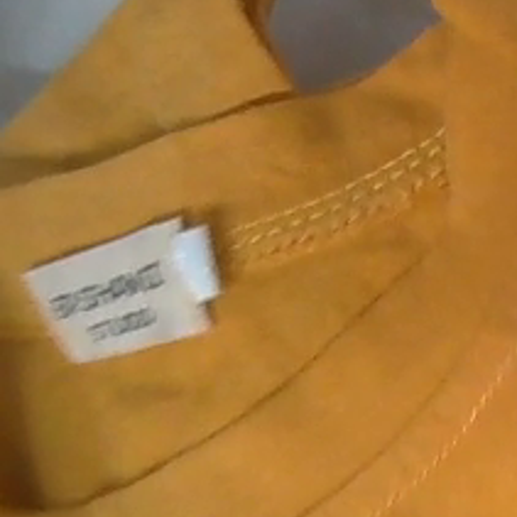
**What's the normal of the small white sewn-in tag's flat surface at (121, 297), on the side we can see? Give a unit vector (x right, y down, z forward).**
(-0.71, 0.24, -0.66)

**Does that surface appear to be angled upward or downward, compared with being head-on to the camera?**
Down.

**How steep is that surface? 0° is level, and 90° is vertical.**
11°.

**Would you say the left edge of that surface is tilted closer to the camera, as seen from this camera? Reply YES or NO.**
NO

